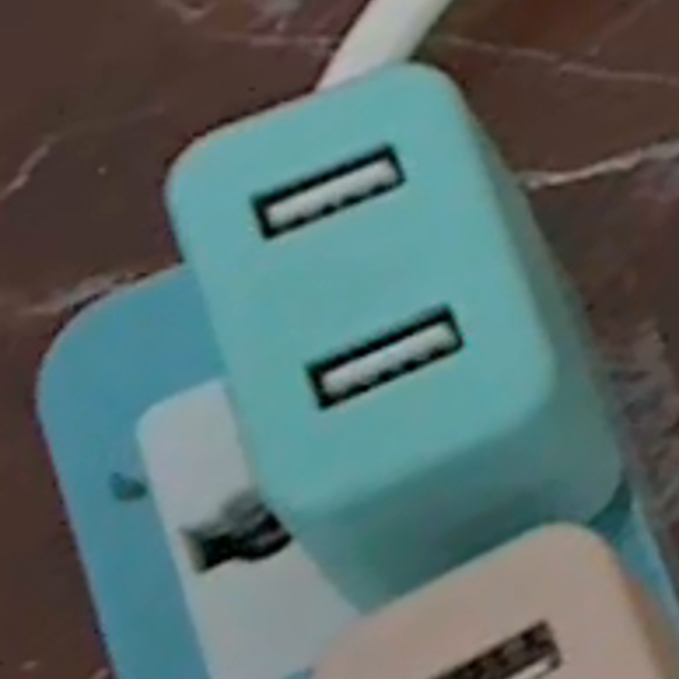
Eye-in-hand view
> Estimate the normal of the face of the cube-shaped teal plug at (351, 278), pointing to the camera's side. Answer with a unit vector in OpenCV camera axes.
x=-0.28, y=-0.33, z=-0.90
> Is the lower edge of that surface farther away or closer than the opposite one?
Closer.
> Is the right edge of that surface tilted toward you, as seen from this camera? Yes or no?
Yes.
